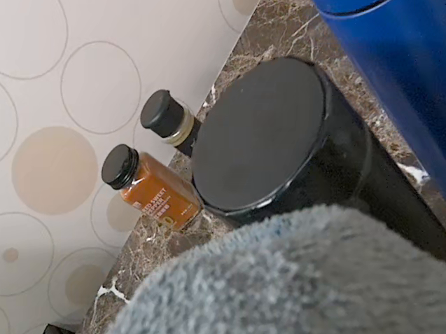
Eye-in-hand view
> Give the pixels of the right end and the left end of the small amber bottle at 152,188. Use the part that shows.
197,217 and 105,158
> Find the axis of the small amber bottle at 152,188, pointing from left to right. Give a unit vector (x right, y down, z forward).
(0.67, 0.48, 0.56)
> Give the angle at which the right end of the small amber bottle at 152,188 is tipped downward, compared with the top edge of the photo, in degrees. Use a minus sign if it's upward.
33
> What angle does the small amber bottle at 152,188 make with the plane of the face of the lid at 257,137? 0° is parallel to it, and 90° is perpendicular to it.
85°
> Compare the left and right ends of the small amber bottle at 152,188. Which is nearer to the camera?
left
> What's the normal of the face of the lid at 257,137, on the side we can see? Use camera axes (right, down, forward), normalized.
(-0.63, -0.45, -0.64)
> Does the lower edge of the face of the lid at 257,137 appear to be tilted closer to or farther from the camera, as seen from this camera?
closer
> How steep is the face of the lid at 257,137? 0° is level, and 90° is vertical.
1°
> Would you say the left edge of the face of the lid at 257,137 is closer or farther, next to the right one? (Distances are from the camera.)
farther
